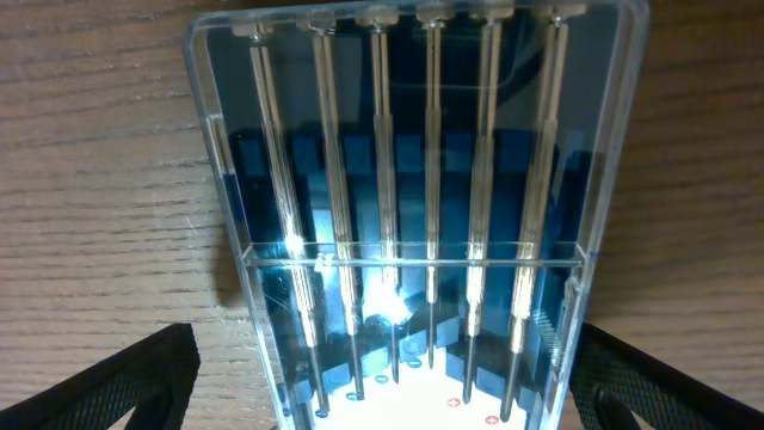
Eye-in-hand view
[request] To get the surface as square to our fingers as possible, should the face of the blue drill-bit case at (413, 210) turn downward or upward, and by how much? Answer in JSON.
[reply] {"turn": "up", "degrees": 1}
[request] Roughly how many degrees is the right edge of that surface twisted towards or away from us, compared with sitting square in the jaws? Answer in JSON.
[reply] {"direction": "towards", "degrees": 4}
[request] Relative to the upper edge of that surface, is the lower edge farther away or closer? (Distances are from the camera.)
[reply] farther away
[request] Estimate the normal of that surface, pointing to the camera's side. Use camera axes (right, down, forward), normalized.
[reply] x=-0.06, y=0.43, z=-0.90
